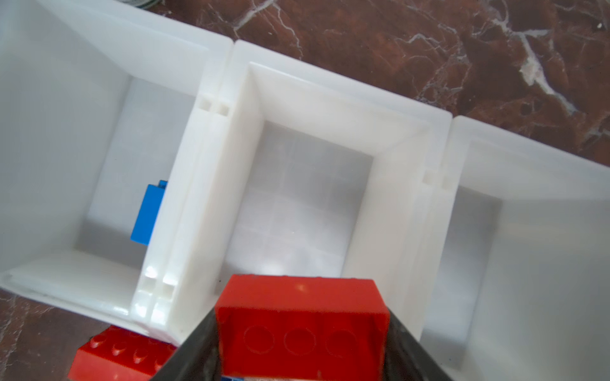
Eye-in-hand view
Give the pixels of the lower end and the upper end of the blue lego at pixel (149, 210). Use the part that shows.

(138, 243) and (159, 179)

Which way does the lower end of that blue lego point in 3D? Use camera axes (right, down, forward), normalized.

[-0.28, 0.96, -0.08]

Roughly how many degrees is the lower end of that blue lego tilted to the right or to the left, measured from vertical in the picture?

18 deg left.

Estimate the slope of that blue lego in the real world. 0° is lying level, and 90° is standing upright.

0 deg.

